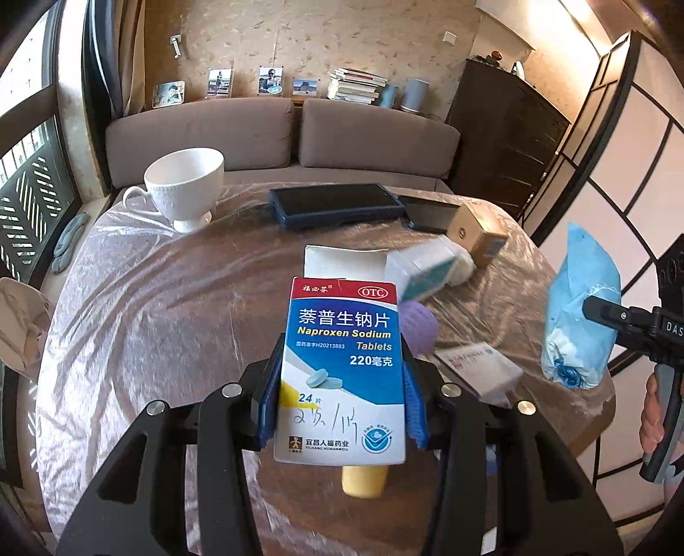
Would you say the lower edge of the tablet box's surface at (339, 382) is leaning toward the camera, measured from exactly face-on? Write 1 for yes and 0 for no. 1
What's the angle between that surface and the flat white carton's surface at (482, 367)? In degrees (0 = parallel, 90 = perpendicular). 34 deg
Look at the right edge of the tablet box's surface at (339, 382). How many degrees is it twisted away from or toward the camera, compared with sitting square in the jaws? away by 3 deg
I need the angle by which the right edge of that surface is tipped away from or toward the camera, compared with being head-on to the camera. away by 4 deg
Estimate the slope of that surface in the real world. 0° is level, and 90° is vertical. 8 deg
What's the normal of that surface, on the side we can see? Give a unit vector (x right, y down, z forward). x=0.07, y=-0.59, z=-0.81
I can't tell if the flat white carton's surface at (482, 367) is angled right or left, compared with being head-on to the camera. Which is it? right
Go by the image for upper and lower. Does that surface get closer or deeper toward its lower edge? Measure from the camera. closer
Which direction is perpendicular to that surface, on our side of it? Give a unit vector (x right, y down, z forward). x=0.23, y=-0.91, z=-0.34
